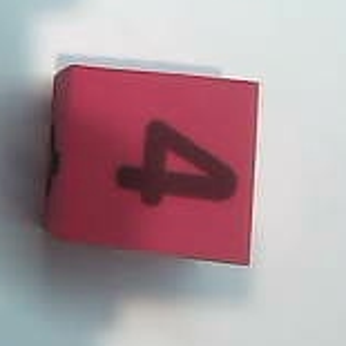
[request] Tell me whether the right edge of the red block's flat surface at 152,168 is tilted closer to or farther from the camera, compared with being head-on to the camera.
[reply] Farther from the camera.
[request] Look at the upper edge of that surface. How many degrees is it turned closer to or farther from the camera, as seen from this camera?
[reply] 0 degrees.
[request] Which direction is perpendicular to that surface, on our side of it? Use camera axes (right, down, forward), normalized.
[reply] x=0.21, y=0.00, z=-0.98
